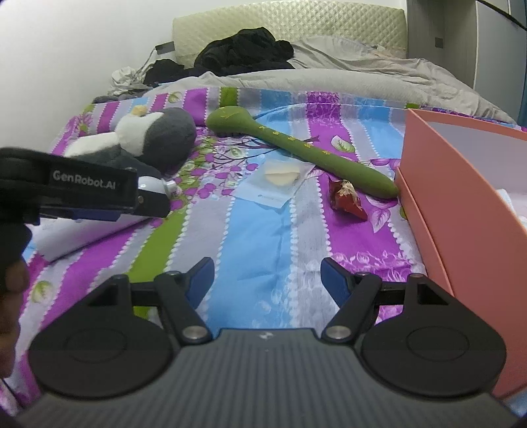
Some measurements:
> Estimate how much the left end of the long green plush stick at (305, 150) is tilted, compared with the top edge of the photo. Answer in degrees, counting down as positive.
-25
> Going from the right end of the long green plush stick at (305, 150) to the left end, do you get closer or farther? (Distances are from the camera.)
Farther
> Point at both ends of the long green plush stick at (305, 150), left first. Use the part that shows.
(210, 109) and (395, 197)
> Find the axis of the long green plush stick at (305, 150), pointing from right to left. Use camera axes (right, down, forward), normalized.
(-0.62, -0.50, 0.60)
